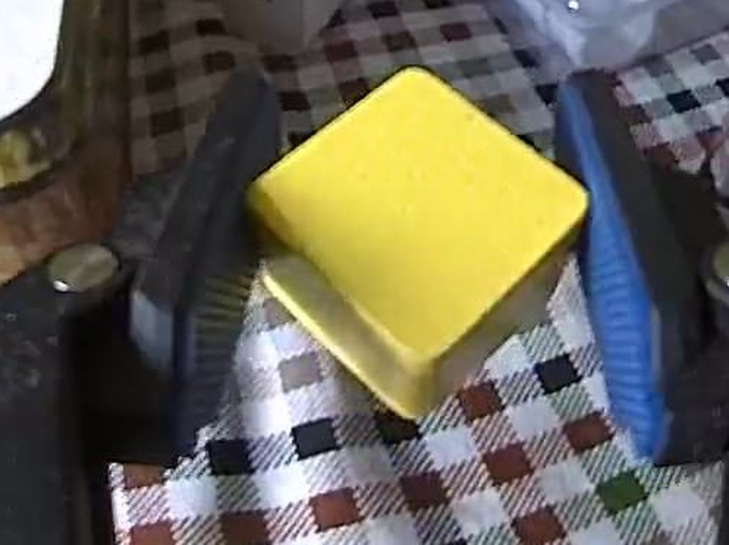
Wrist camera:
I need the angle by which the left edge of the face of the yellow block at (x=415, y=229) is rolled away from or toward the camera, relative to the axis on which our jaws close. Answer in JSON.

{"direction": "away", "degrees": 2}

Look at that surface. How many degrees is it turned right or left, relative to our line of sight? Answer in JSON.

{"direction": "left", "degrees": 1}

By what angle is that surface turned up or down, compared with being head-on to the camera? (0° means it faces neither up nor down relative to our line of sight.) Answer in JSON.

{"direction": "up", "degrees": 26}

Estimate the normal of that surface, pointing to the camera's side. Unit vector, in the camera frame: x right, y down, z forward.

[-0.06, -0.40, -0.91]

